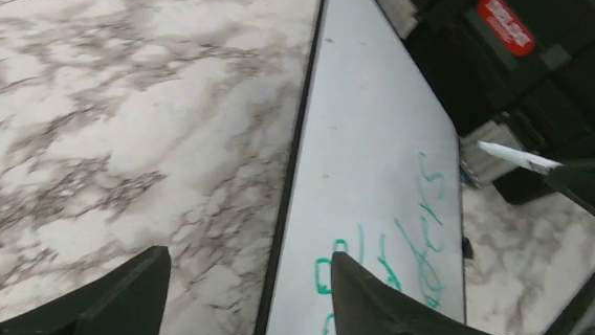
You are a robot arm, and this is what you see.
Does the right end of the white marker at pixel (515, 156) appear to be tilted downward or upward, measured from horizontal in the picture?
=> Down
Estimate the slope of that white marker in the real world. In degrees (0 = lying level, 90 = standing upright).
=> 30 deg
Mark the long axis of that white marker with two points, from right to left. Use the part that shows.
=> (557, 171) and (476, 143)
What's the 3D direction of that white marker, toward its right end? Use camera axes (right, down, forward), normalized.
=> [0.83, 0.37, -0.41]
